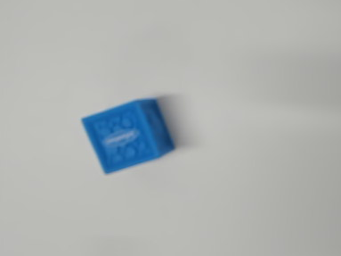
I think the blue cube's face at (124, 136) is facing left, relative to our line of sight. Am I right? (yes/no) Yes.
